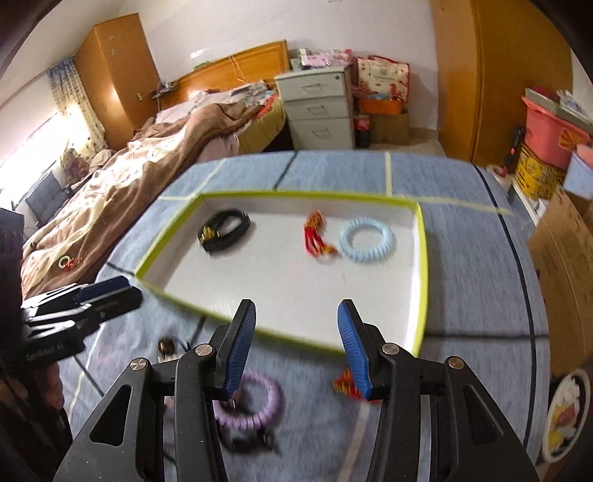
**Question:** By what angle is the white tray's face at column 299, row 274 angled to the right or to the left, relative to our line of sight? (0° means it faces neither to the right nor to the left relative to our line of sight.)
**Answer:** 13° left

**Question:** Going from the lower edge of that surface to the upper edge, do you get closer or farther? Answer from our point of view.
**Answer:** farther

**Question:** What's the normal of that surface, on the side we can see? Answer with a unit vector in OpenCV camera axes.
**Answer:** (-0.20, -0.66, -0.72)

